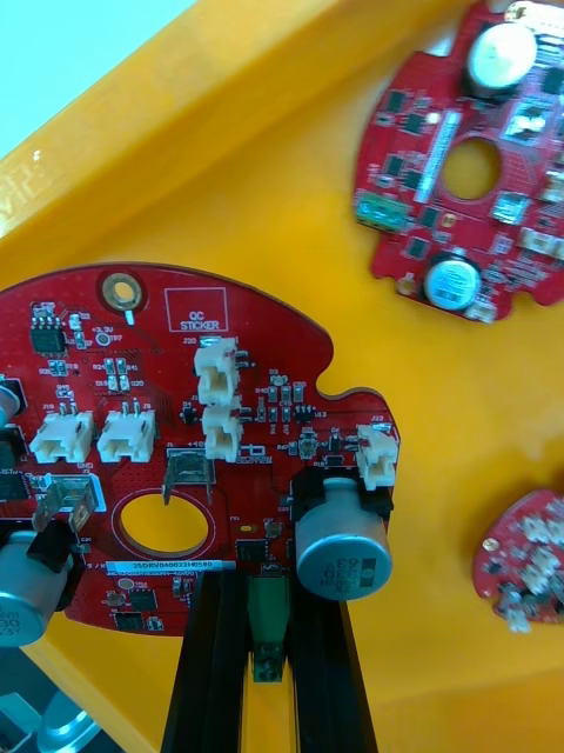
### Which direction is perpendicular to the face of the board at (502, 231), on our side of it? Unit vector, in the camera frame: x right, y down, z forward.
x=-0.25, y=0.35, z=-0.90

